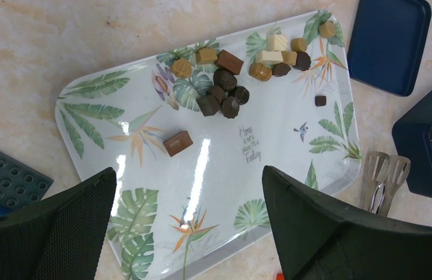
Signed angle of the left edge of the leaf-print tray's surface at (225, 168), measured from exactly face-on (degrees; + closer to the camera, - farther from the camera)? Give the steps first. Normal (right, down, forward): [0.44, 0.12, -0.89]
Result: 29
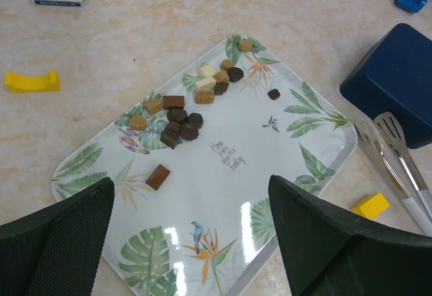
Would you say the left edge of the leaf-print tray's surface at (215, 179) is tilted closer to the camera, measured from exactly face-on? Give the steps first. Normal (right, down, forward): [0.21, -0.35, -0.91]
Result: yes
